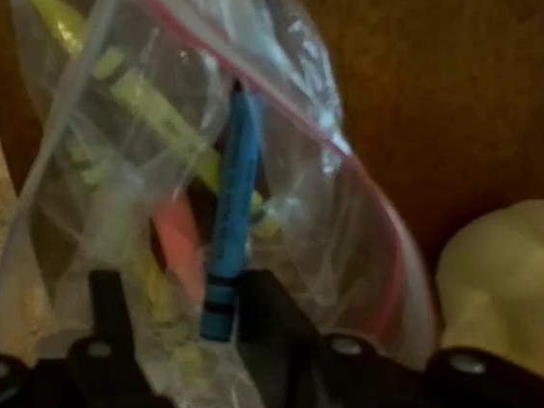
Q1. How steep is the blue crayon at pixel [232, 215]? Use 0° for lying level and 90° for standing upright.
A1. 19°

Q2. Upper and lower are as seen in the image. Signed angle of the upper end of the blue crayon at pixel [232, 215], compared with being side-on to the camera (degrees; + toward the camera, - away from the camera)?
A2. 0

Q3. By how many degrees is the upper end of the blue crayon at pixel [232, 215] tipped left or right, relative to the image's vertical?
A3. 8° right

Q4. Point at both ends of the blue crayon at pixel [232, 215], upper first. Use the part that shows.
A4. [250, 87] and [214, 340]

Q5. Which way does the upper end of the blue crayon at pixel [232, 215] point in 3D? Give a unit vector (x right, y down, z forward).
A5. [0.13, -0.99, 0.02]

